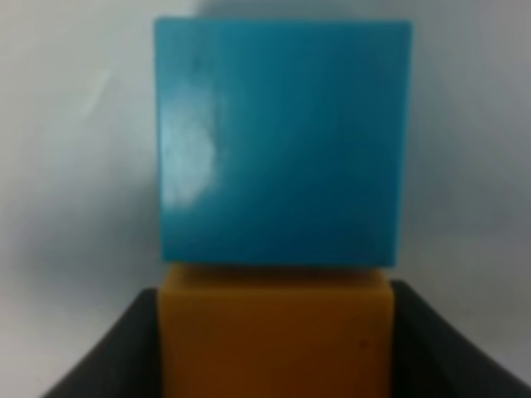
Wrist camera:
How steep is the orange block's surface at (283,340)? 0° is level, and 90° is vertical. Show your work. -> Normal (right, down, forward): (0.00, 0.20, -0.98)
Up: (-0.02, 0.24, -0.97)
Result: 2°
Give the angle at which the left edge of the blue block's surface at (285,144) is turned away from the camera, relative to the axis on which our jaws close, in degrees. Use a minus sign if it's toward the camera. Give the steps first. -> Normal (right, down, forward): (-0.01, 0.21, -0.98)
Line between the fingertips: (1.00, -0.01, 0.04)
Result: 3
